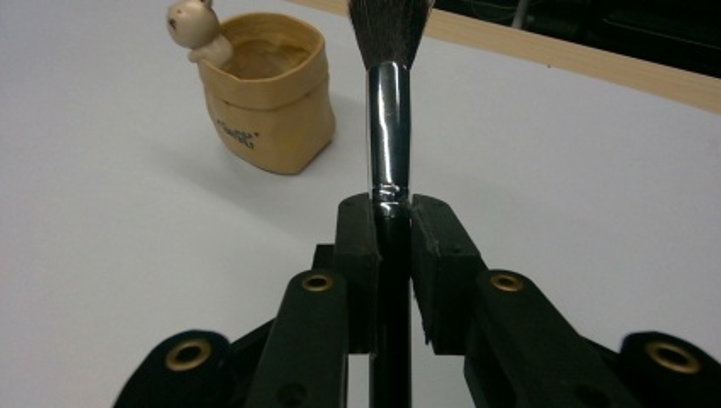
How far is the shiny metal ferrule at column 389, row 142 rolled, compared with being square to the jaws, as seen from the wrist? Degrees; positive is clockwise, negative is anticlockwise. 0
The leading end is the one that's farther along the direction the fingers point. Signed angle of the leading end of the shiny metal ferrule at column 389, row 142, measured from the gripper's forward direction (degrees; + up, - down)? 68
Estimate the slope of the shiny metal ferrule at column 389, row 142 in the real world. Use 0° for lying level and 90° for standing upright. 33°.
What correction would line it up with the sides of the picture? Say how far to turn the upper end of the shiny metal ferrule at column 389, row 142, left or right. 0°.
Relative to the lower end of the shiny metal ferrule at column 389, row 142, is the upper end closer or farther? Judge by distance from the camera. Farther.
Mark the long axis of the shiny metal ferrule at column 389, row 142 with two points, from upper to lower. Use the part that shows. column 389, row 63 and column 390, row 216
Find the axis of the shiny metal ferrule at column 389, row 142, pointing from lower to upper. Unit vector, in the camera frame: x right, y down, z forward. [0.00, -1.00, 0.07]
